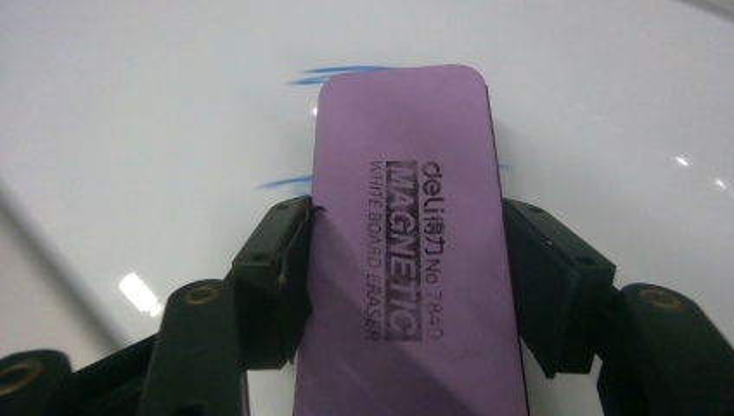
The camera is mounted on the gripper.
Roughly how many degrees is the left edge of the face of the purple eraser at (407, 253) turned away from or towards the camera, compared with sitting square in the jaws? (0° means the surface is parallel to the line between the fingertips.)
7 deg away
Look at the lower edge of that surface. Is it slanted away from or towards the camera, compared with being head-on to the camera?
towards
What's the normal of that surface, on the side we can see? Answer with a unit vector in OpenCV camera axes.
[-0.11, -0.31, -0.94]
